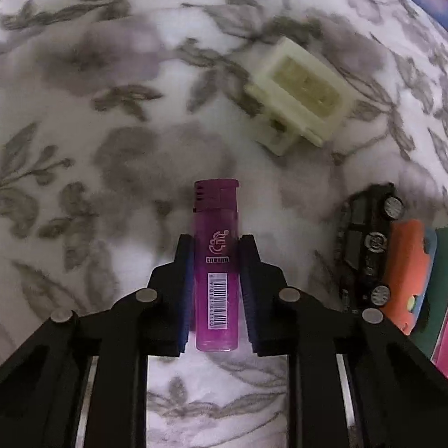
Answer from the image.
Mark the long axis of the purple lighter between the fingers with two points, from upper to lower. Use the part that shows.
(214, 178) and (217, 352)

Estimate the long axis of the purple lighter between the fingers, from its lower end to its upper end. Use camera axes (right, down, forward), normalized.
x=-0.02, y=-1.00, z=0.09

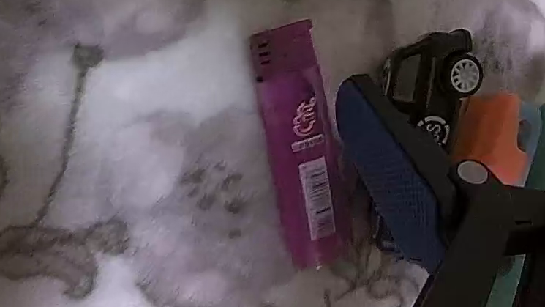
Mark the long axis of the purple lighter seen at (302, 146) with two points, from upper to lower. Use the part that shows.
(278, 26) and (320, 265)

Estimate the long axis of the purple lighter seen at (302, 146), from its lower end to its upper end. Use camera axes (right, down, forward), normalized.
x=-0.19, y=-0.95, z=-0.25

